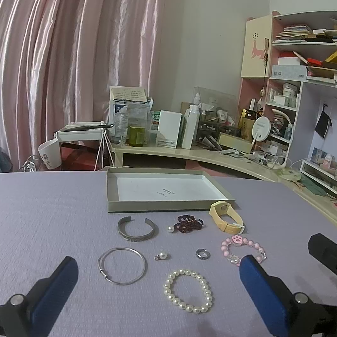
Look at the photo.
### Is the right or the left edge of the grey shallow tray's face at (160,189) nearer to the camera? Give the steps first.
Normal (right, down, forward): [0.14, -0.93, -0.34]
Result: Left

